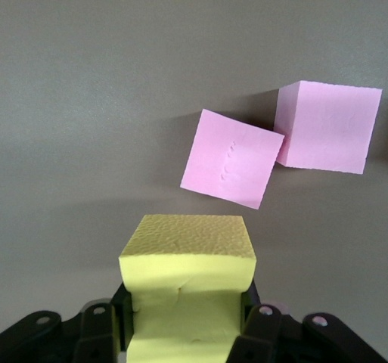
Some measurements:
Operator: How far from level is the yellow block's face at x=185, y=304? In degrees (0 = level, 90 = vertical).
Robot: 3°
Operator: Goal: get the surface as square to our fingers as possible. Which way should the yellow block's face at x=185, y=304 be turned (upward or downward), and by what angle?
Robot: Turn it up by 6°
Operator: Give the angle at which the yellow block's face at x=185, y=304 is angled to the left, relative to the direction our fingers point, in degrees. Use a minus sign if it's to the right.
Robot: -1
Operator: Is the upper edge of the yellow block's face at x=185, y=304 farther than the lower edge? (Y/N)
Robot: N
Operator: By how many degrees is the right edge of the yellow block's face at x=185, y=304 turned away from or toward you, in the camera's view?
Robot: Toward by 3°
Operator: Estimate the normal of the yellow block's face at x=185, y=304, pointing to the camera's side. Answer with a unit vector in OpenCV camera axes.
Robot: [-0.02, 0.17, -0.98]
